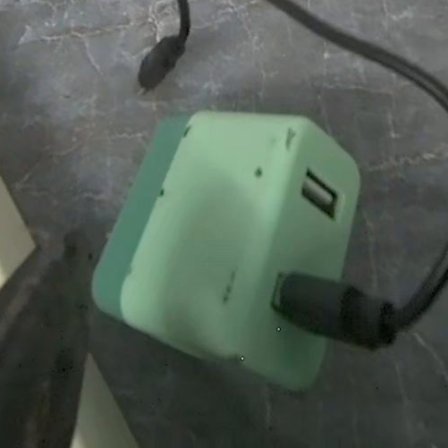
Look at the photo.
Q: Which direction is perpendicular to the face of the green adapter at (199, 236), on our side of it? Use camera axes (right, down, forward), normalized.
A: [-0.50, -0.21, -0.84]
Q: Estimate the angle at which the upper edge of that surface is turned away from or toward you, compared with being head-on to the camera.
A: away by 14 degrees
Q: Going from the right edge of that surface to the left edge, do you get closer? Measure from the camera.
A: no
